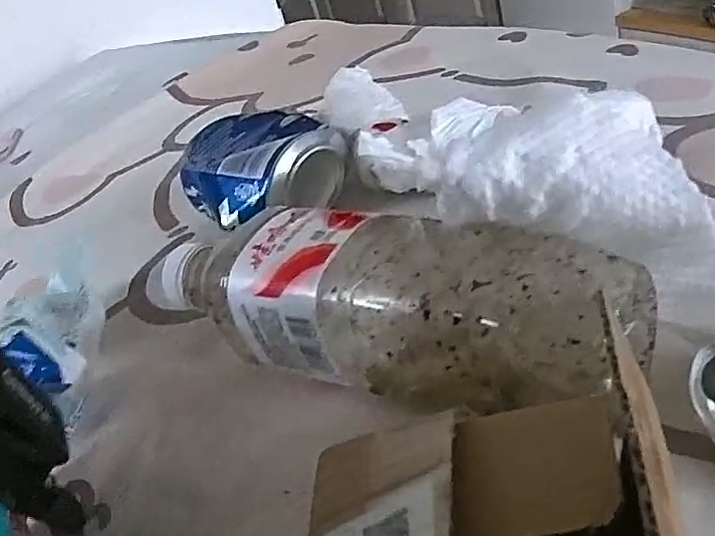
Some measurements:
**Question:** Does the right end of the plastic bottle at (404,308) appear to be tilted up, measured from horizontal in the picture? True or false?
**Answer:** False

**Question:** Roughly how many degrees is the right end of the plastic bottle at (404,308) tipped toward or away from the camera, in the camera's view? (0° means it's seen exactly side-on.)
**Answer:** Toward by 34 deg

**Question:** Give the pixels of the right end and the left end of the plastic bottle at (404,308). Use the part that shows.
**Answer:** (651,354) and (157,277)

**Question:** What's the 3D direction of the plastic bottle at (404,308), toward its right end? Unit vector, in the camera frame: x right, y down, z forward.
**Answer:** [0.82, 0.11, -0.57]

